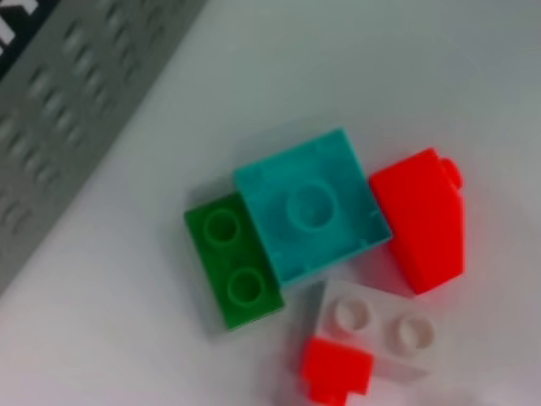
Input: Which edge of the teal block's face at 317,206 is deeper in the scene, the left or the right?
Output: The right edge.
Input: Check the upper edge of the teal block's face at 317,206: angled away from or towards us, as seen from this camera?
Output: Away from us.
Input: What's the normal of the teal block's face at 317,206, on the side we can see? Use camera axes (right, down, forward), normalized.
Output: [0.09, -0.18, -0.98]
